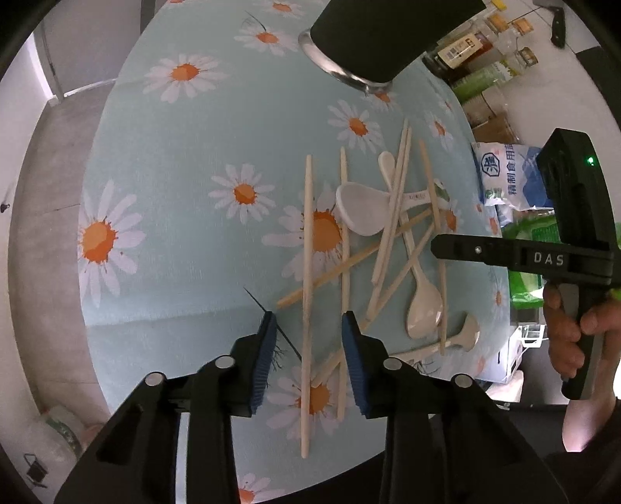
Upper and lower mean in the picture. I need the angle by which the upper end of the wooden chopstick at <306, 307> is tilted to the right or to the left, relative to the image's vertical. 1° to the right
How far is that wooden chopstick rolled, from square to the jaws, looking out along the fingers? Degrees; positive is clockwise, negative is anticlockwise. 1
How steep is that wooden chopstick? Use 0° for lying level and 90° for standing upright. 0°
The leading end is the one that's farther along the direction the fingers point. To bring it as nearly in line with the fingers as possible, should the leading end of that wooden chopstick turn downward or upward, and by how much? Turn it 66° downward
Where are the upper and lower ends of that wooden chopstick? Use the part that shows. <310, 154> and <304, 458>
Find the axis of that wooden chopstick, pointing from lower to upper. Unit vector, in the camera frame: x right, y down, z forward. [0.02, -0.98, 0.18]
